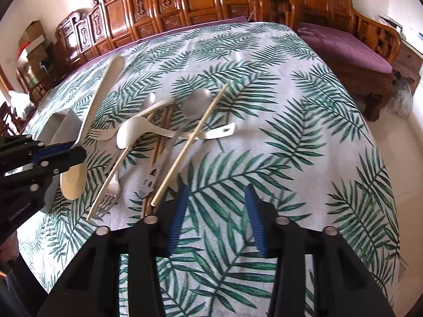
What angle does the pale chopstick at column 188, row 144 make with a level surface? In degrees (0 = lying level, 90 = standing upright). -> 2°
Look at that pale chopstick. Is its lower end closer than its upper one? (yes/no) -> Yes
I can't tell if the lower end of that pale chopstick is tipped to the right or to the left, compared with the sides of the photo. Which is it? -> Left
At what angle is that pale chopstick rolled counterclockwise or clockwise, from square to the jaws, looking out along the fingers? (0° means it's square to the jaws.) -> CW by 32°
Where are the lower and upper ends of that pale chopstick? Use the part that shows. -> column 152, row 206 and column 227, row 83
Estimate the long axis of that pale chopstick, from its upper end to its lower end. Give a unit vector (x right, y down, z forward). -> x=-0.44, y=0.83, z=-0.36
